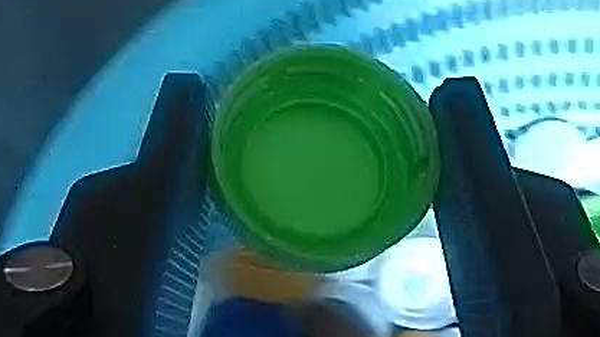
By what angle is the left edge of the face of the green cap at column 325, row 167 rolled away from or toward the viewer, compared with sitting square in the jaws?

1 degree away from the viewer.

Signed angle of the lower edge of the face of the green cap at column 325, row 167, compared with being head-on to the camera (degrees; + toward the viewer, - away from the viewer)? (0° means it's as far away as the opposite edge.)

14

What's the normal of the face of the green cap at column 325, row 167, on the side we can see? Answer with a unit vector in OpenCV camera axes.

x=-0.01, y=-0.23, z=-0.97

